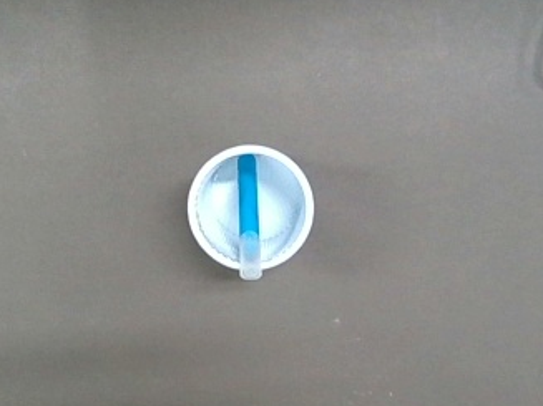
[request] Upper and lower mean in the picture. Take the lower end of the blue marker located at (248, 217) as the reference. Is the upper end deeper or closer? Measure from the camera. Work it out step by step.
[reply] Ends: upper (246, 154); lower (251, 279)
Axis, lower to upper (right, down, forward): x=-0.05, y=-0.89, z=0.45
Result: Deeper.
